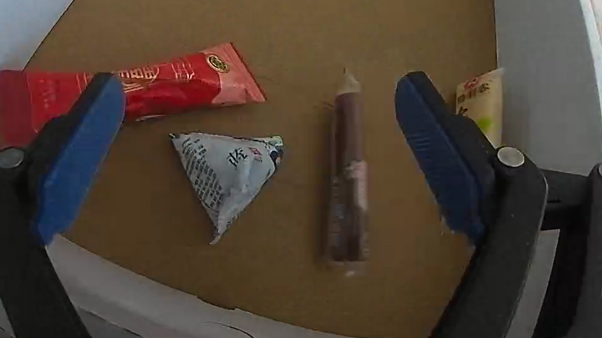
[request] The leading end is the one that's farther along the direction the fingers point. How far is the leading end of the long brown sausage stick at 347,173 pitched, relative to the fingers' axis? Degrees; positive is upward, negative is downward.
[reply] 36
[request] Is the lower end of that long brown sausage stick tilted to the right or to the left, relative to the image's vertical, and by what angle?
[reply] 0°
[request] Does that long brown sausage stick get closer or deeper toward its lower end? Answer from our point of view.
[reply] closer
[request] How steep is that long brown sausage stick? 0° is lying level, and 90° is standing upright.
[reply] 2°
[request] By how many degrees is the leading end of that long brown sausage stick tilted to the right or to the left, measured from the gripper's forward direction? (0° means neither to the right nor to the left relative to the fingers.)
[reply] 5° to the right
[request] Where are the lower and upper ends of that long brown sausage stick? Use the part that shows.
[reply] 344,273 and 345,71
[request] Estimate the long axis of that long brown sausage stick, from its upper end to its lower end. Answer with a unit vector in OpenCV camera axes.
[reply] [-0.02, 0.99, -0.17]
